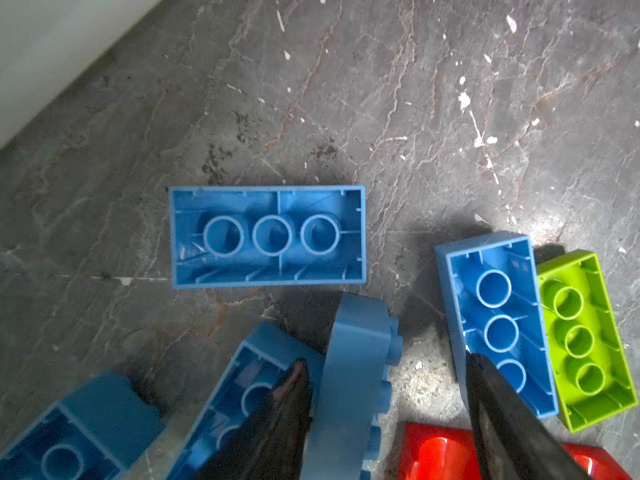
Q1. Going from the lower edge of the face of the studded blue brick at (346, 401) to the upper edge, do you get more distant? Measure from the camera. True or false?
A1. false

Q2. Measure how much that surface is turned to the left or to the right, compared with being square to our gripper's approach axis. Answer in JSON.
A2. {"direction": "right", "degrees": 6}

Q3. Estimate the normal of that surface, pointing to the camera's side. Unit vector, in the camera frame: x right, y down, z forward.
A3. (-0.15, 0.13, -0.98)

